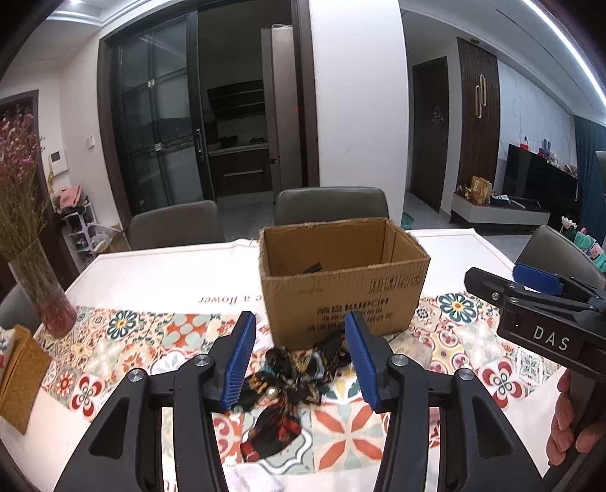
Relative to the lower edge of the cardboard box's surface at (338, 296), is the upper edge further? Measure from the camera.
no
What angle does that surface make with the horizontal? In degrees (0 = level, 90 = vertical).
89°
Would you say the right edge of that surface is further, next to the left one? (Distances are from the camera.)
yes
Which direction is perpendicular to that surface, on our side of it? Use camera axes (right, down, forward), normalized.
x=0.12, y=0.48, z=-0.87
